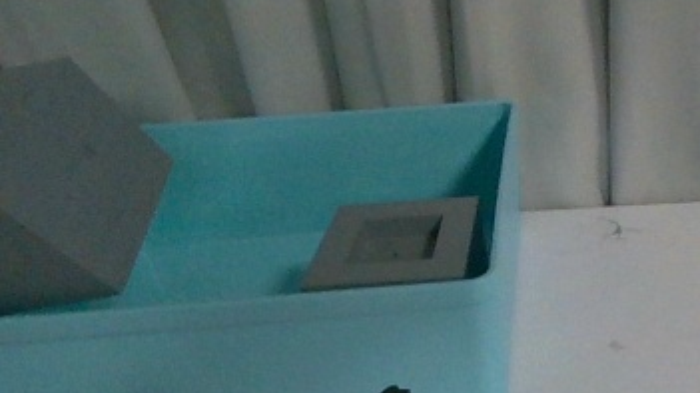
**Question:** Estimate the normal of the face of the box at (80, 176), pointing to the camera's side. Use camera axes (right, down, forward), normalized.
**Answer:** x=0.79, y=-0.47, z=-0.39

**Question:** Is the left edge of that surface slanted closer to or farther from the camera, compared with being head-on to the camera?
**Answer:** Closer to the camera.

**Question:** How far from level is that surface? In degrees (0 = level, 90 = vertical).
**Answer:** 65°.

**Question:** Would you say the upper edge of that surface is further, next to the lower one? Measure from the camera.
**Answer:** Yes.

